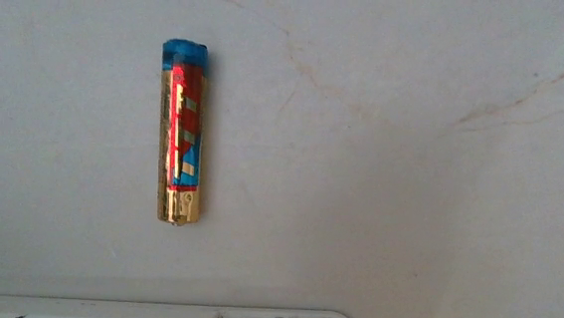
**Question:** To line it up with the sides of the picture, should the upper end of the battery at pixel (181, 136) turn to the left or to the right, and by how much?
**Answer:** turn it 3° left

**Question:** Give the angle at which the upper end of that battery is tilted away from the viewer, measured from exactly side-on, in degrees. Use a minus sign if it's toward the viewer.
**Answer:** -1

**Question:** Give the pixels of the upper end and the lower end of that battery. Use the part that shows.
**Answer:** (185, 40) and (177, 224)

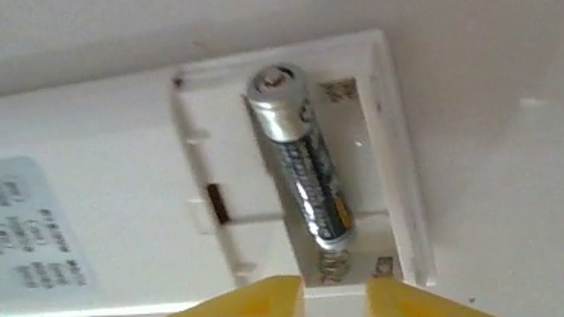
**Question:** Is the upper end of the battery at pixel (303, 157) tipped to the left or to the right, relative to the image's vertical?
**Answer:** left

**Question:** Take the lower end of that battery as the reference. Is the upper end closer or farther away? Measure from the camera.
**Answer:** closer

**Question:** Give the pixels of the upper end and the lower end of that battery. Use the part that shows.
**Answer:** (265, 66) and (341, 249)

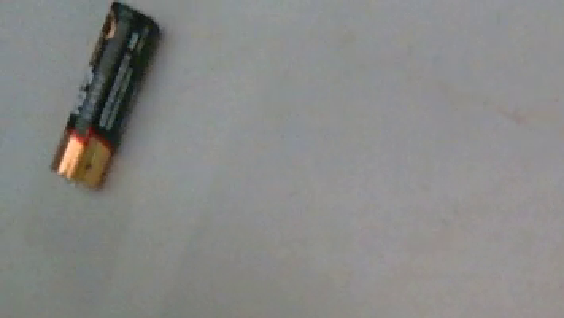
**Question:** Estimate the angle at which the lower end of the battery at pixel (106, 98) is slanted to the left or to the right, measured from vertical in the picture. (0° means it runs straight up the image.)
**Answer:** 21° left

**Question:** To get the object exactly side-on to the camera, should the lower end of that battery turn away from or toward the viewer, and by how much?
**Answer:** turn it 1° away from the viewer

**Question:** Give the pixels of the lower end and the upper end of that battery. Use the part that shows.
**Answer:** (74, 181) and (139, 11)

